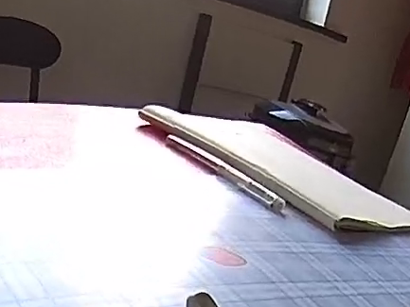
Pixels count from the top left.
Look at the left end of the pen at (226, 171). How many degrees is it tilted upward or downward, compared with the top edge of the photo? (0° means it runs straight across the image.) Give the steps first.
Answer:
Ends: left (167, 136); right (283, 209)
Result: upward by 32°
